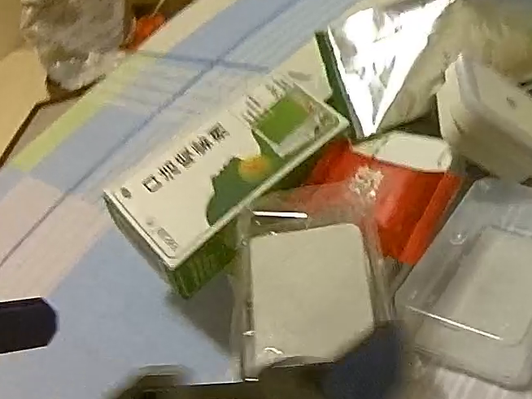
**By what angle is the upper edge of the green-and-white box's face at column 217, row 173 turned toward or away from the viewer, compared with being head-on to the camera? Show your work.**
Normal (right, down, forward): (-0.05, -0.57, -0.82)
Result: 38° away

